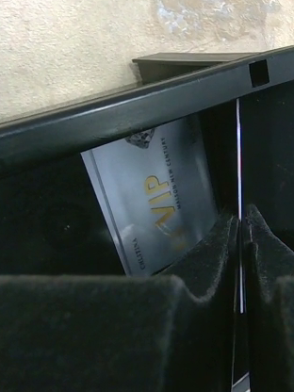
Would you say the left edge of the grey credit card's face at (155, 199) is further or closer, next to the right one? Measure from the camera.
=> Closer.
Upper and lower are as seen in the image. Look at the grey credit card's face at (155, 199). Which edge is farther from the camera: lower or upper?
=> Lower.
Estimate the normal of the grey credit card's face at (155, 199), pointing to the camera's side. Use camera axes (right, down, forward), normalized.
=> (0.41, 0.28, -0.87)
